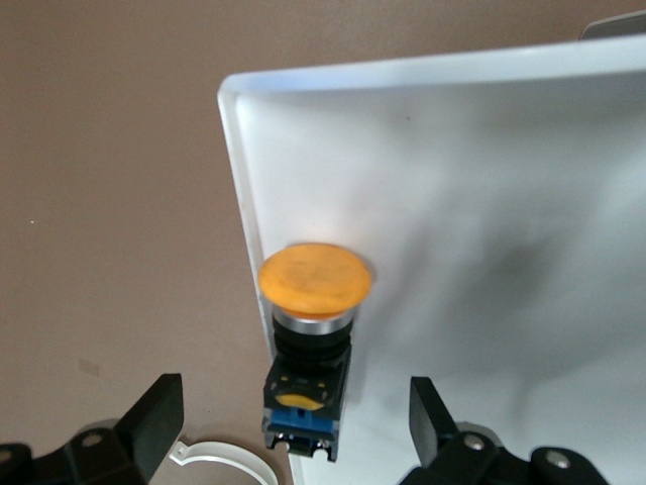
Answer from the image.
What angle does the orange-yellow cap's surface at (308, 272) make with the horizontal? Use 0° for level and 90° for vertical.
68 degrees.
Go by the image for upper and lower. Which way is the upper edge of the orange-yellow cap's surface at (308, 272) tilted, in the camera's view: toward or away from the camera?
Away from the camera.
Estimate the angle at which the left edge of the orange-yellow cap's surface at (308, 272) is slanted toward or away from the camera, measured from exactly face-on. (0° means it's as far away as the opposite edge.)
2 degrees away from the camera.
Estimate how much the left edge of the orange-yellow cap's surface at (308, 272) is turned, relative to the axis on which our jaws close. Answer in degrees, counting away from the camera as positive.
0
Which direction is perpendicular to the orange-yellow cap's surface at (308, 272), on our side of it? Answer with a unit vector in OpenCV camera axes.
x=-0.01, y=-0.67, z=-0.74
